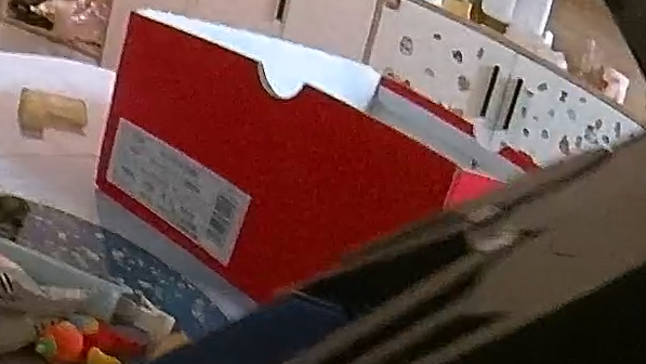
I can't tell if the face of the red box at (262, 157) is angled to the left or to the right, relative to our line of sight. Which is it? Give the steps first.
Normal (right, down, forward): [-0.54, -0.02, -0.84]
Result: left
